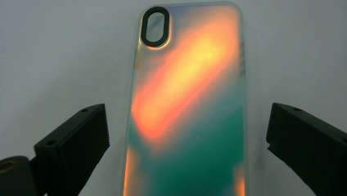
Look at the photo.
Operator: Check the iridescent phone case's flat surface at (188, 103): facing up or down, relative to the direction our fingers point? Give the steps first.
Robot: Normal (right, down, forward): [-0.11, -0.23, -0.97]
Fingers: [0.00, -0.30, 0.95]
Result: Up
